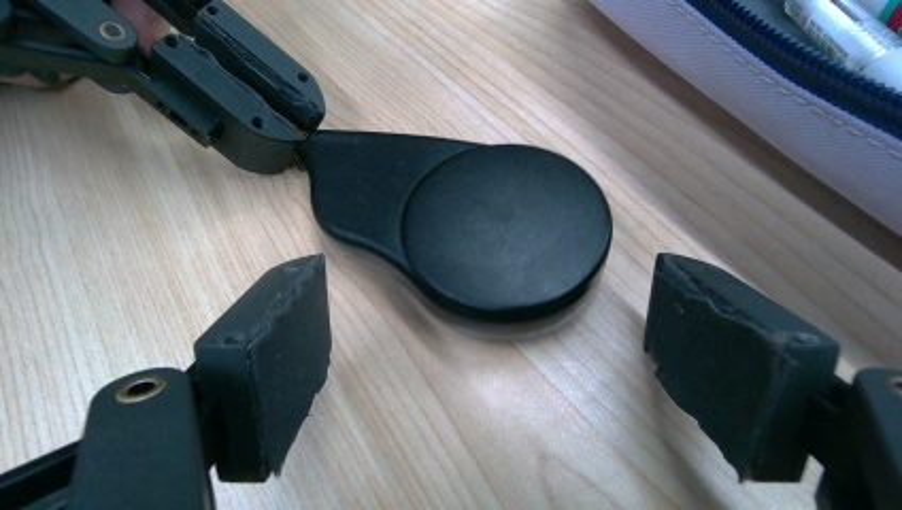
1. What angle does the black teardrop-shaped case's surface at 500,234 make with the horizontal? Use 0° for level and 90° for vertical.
3°
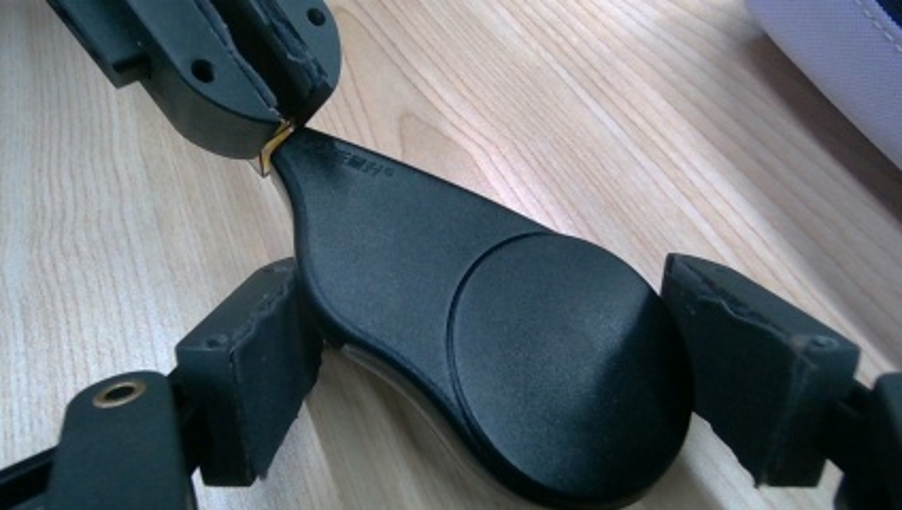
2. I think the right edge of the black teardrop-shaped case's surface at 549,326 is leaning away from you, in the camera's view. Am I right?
yes
